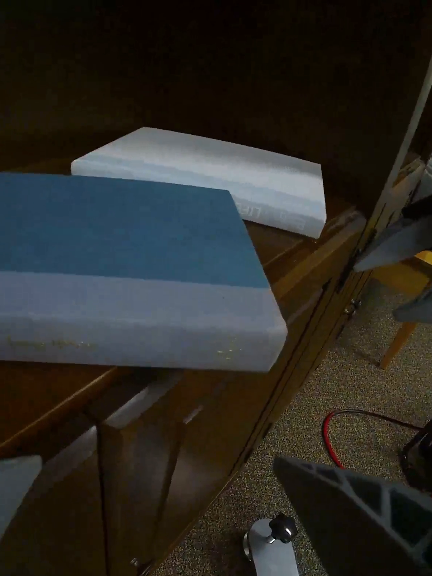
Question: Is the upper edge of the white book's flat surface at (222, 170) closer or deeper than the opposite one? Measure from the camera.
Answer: deeper

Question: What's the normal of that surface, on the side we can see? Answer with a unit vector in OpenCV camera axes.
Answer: [0.20, -0.81, -0.55]

